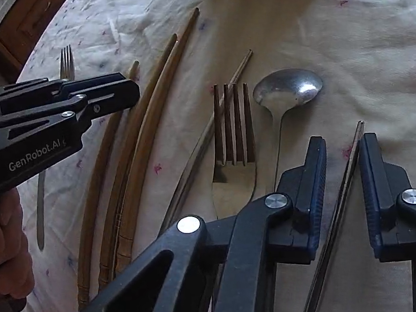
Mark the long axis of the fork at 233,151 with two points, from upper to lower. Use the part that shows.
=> 235,82 and 235,219
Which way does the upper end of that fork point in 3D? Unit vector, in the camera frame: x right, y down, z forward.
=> (0.06, -0.95, 0.30)
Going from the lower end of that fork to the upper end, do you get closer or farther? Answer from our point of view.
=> farther
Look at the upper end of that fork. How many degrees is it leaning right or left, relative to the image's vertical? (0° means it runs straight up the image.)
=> 0°
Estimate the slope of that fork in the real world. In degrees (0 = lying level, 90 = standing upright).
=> 2°
